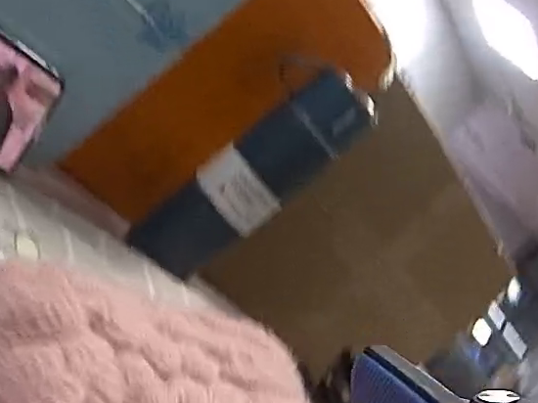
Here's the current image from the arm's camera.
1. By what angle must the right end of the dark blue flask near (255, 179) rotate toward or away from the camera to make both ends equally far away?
Turn it away from the camera by 4°.
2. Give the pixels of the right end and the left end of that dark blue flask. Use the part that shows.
(359, 88) and (149, 269)
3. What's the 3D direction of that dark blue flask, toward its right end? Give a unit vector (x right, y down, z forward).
x=0.76, y=-0.65, z=-0.08
